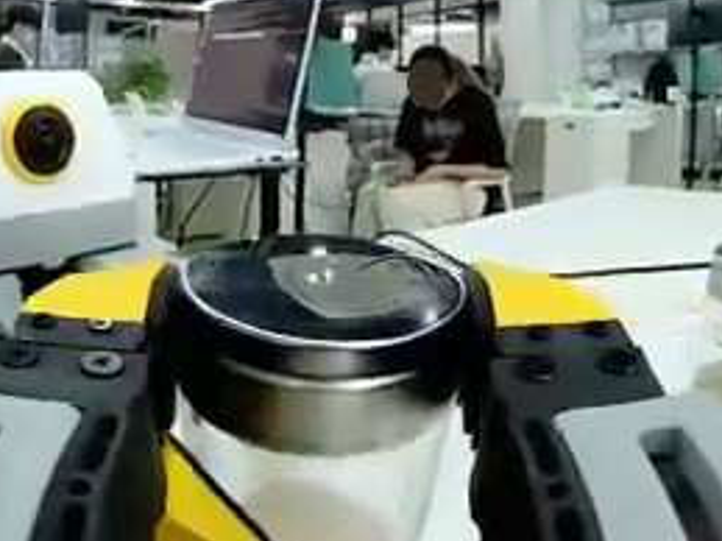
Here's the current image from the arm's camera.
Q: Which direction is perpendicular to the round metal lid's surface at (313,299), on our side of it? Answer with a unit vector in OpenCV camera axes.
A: [0.04, -0.89, -0.45]
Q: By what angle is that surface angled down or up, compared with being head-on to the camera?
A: 60 degrees up.
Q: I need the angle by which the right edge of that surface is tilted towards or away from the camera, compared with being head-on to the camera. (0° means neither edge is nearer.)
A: 3 degrees away.
